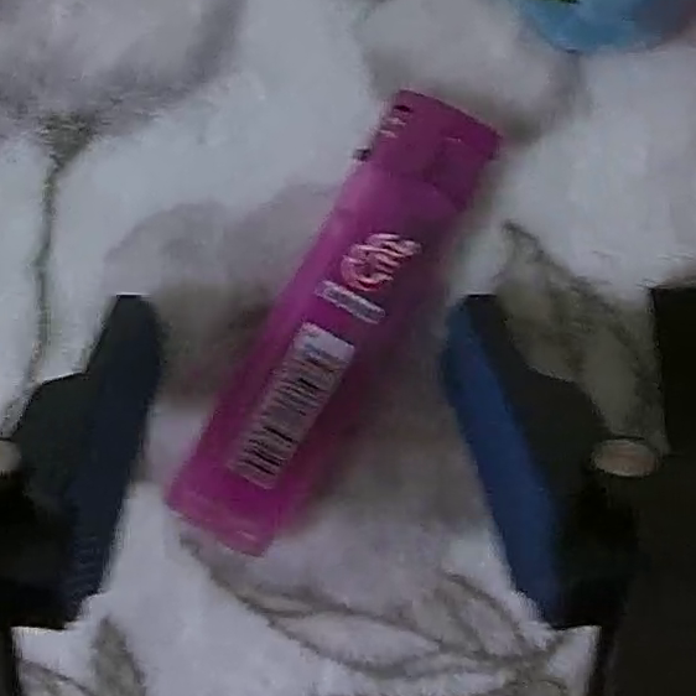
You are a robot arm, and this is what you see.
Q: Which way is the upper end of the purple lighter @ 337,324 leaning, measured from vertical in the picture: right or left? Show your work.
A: Ends: upper 456,108; lower 210,534
Result: right
